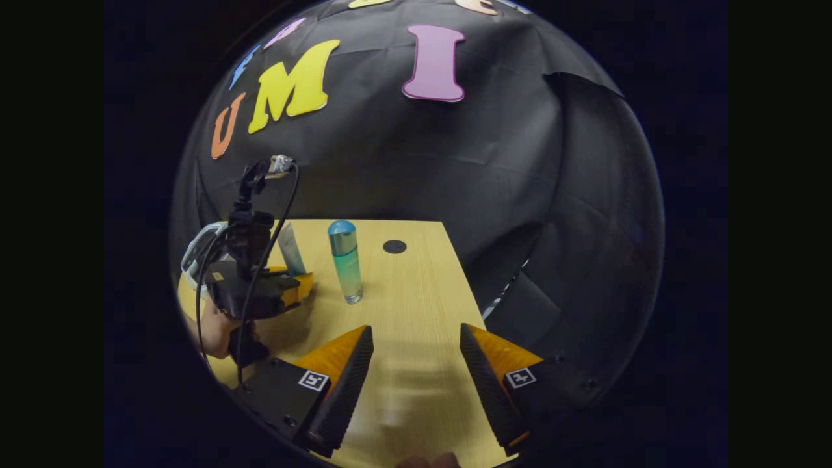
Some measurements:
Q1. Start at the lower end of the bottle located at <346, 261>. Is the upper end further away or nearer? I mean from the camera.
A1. nearer

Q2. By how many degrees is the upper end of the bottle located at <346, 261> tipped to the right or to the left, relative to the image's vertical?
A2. 10 degrees to the left

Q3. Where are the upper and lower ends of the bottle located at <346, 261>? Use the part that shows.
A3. <340, 219> and <355, 303>

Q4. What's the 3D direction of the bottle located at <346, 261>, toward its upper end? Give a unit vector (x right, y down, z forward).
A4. [0.07, -0.87, -0.49]

